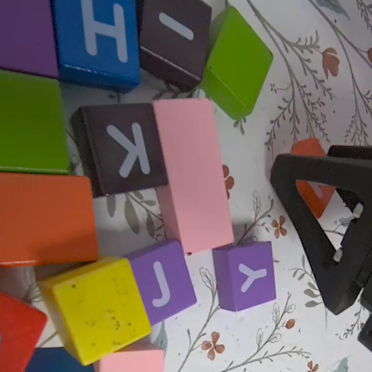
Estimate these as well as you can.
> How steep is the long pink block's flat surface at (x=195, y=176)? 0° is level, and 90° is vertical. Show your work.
Normal (right, down, forward): (0.46, -0.11, -0.88)
Up: (0.48, -0.10, -0.87)
Result: 1°
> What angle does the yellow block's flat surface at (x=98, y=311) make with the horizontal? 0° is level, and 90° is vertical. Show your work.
Normal (right, down, forward): (0.46, -0.15, -0.88)
Up: (0.48, -0.10, -0.87)
Result: 3°
